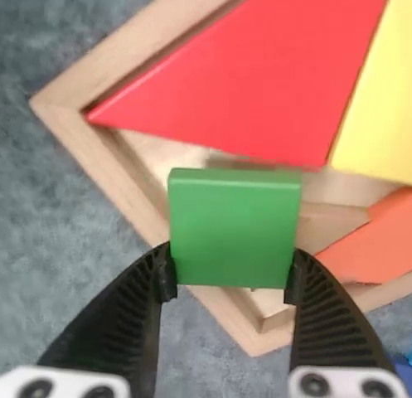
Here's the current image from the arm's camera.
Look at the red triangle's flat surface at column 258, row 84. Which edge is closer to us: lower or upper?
The upper edge
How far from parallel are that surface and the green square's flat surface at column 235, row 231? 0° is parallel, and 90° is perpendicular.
1°
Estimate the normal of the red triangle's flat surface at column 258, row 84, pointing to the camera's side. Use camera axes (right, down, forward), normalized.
x=-0.09, y=0.48, z=-0.87
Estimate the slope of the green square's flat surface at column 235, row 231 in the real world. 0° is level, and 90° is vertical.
2°
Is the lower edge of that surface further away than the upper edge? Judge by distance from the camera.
Yes
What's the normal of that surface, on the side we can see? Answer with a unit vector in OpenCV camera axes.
x=-0.09, y=0.49, z=-0.87
